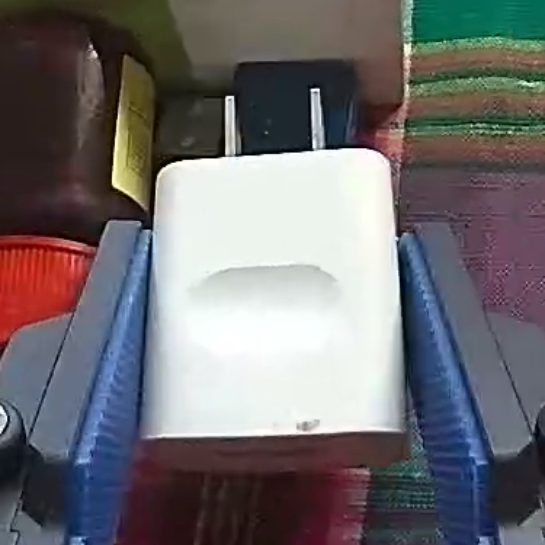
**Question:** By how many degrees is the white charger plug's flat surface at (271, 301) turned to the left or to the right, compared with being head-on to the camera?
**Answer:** Left by 5 degrees.

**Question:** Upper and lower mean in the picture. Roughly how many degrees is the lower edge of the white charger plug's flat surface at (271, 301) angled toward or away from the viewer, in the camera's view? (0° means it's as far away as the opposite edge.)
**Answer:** Toward by 18 degrees.

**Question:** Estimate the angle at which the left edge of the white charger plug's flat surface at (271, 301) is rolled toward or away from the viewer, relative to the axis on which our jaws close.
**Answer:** Away by 5 degrees.

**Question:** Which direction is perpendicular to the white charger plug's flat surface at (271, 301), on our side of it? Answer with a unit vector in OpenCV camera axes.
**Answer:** [-0.08, -0.33, -0.94]

